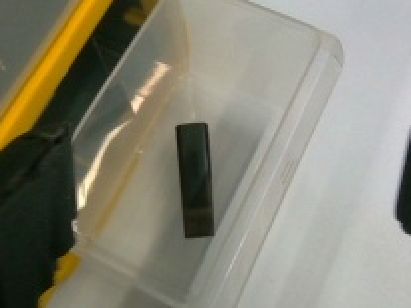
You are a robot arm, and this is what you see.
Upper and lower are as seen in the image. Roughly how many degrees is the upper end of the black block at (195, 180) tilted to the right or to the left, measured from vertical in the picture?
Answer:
to the left by 4 degrees
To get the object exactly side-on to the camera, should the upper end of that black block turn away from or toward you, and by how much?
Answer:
turn it toward me by 7 degrees
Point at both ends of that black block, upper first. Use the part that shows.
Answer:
(192, 123) and (199, 237)
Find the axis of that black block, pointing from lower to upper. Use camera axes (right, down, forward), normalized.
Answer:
x=-0.07, y=-0.98, z=0.18
